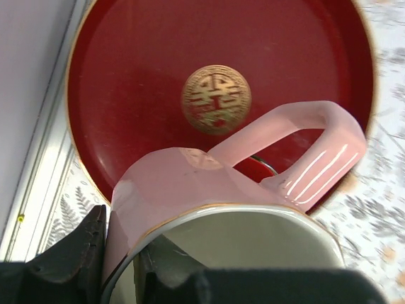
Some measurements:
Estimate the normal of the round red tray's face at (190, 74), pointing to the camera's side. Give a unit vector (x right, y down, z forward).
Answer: [0.26, 0.06, -0.96]
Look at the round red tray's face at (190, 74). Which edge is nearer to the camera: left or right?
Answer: Left.
